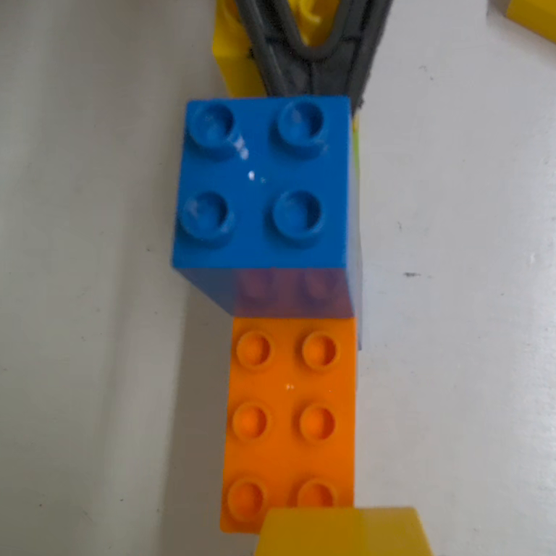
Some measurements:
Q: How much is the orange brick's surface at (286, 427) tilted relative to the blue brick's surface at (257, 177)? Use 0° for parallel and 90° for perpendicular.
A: 2°.
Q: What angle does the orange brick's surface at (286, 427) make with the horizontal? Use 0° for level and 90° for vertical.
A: 2°.
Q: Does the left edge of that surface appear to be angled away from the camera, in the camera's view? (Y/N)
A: Y
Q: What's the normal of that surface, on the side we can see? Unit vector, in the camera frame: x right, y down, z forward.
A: x=-0.16, y=-0.14, z=-0.98
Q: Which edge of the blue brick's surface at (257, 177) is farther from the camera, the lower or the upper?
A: The upper edge.
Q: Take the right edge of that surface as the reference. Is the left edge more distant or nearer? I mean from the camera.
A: More distant.
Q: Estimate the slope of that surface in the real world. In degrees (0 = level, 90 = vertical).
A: 3°.
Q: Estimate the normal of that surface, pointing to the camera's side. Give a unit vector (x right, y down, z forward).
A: x=-0.17, y=-0.18, z=-0.97
